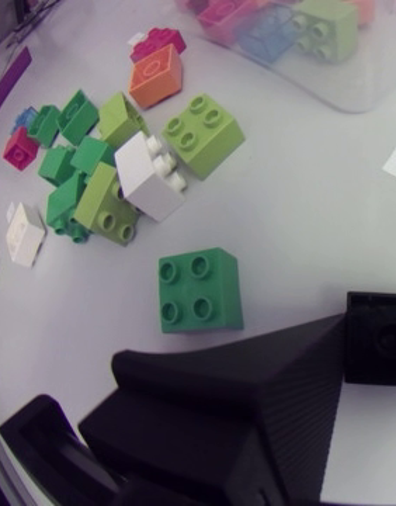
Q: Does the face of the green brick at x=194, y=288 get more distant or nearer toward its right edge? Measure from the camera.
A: nearer
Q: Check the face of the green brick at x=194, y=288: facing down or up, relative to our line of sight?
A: up
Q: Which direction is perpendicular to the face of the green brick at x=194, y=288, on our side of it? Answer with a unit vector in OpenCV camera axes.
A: (-0.49, -0.25, -0.83)
